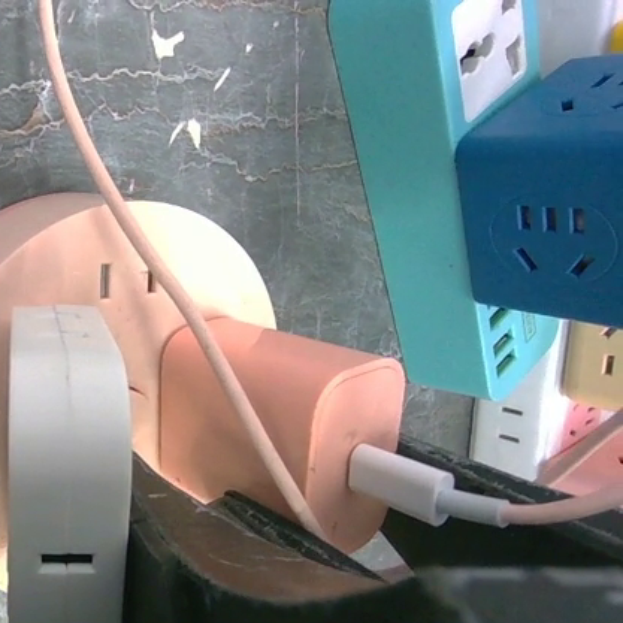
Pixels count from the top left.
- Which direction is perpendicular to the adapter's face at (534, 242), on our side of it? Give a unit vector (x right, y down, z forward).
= (-0.62, 0.52, -0.59)
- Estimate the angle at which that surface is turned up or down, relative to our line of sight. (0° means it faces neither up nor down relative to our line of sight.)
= 32° down
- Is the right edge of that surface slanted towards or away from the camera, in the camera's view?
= towards the camera
